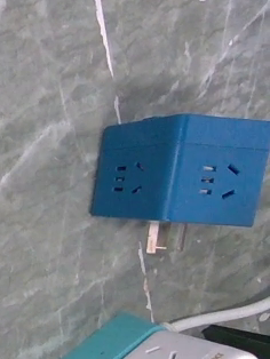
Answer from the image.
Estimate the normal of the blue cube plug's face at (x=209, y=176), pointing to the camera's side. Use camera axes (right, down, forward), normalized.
[0.65, 0.02, -0.76]
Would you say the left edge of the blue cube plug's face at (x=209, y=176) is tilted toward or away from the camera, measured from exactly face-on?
Toward
